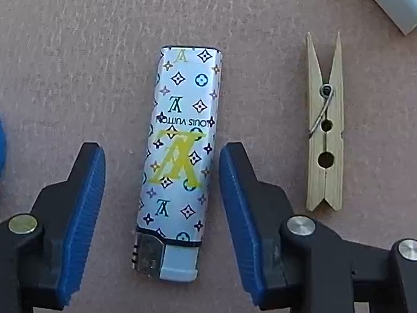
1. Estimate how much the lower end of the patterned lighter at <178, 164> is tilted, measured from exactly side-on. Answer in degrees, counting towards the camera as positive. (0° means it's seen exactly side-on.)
1
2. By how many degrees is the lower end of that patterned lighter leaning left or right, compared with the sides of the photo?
Left by 8 deg
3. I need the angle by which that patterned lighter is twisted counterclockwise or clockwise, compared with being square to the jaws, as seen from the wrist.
Clockwise by 9 deg
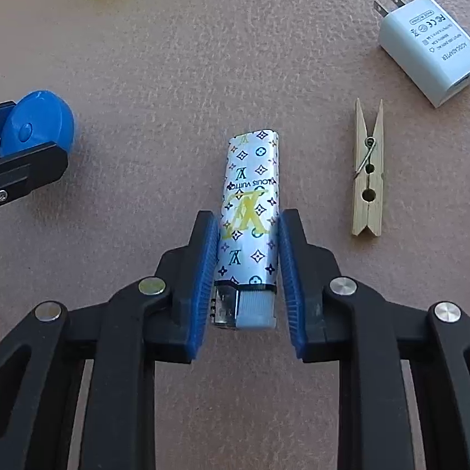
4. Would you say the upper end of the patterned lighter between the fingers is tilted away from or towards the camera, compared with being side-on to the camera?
Away
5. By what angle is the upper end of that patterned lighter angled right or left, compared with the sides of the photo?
Right by 2 deg
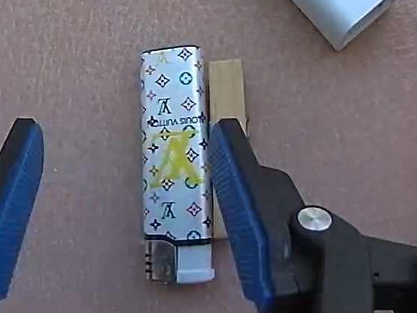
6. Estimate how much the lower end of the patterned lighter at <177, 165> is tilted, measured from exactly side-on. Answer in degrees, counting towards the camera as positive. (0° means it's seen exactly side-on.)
4
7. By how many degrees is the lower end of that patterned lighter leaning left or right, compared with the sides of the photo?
Right by 2 deg
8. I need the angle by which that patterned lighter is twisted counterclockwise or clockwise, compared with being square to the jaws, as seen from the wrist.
Counterclockwise by 1 deg
